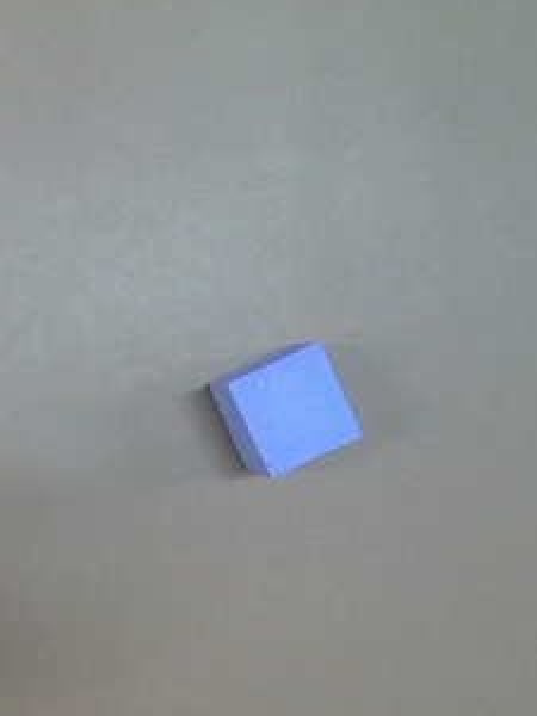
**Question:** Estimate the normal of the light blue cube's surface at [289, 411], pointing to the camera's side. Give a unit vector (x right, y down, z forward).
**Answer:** x=0.27, y=-0.06, z=-0.96

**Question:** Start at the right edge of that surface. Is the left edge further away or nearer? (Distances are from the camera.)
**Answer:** Nearer

